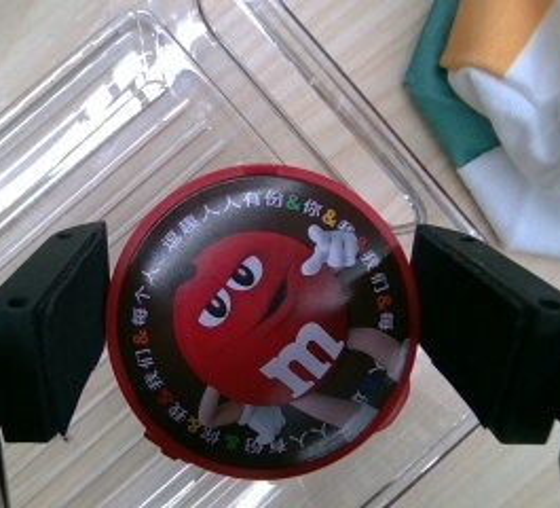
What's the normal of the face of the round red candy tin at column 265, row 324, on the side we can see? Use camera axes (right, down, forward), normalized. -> [0.11, 0.01, -0.99]
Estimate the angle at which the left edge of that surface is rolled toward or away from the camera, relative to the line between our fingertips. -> 0 deg
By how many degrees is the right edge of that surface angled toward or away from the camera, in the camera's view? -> Away from the camera by 4 deg
